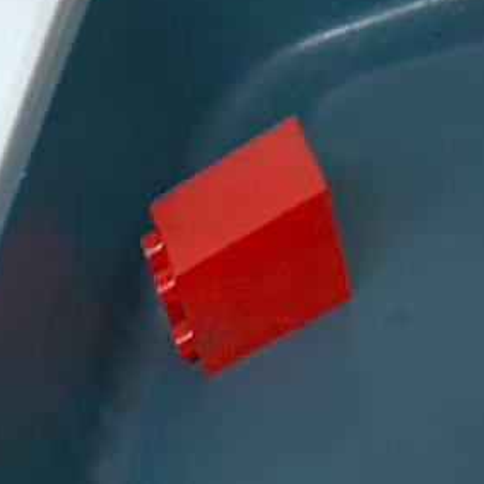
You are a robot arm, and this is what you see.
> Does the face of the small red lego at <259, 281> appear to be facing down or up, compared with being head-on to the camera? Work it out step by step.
Normal (right, down, forward): x=0.25, y=0.49, z=-0.84
Result: down
